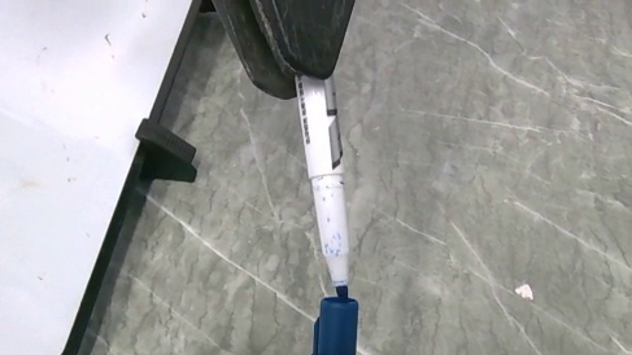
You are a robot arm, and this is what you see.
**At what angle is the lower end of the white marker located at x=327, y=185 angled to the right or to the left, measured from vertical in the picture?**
7° right

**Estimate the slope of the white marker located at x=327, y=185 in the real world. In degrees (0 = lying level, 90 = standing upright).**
38°

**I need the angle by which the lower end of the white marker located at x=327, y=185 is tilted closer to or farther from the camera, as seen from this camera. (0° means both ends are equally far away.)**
3° closer

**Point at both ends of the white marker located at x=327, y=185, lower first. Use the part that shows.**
x=340, y=286 and x=314, y=75

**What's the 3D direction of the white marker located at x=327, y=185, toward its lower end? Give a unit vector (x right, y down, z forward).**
(0.12, 0.99, -0.07)

